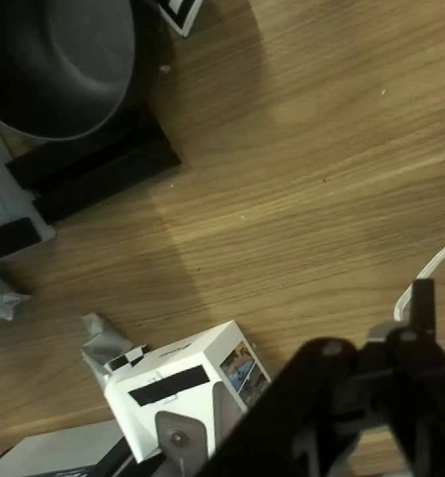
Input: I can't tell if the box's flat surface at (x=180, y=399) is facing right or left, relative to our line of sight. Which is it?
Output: left
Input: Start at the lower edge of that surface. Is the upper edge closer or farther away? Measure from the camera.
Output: closer
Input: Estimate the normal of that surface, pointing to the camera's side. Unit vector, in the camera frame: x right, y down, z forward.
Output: [-0.48, 0.34, -0.81]
